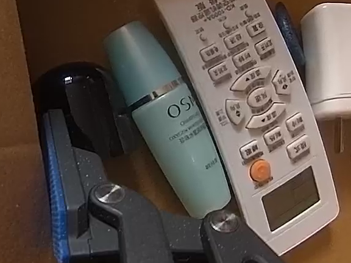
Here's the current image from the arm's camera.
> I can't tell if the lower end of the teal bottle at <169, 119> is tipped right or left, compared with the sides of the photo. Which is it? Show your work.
Ends: lower <212, 212>; upper <120, 28>
Result: Right.
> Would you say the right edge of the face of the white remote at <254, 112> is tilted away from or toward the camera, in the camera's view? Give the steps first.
Normal (right, down, forward): [0.19, 0.04, -0.98]
Result: Away.
